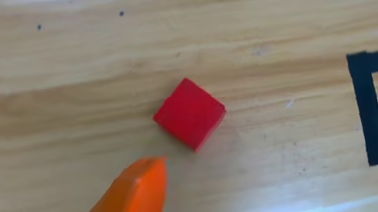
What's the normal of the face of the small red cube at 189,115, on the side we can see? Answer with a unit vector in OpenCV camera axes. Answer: (-0.07, -0.16, -0.99)
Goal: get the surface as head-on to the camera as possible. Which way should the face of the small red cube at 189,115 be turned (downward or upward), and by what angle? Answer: turn it 8° downward
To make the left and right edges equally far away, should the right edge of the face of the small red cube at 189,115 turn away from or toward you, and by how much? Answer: turn it 4° away from me
